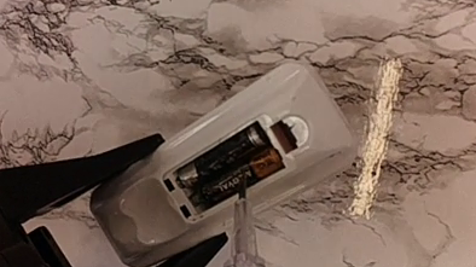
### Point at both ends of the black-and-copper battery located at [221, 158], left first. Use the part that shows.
[179, 183] and [264, 132]

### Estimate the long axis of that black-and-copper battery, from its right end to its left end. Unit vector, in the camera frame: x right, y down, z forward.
[-0.79, 0.49, 0.37]

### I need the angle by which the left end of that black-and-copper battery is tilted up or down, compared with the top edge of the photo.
31° down.

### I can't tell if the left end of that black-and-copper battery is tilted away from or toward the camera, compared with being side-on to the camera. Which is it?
Away from the camera.

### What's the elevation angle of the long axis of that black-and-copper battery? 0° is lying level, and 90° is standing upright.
15°.

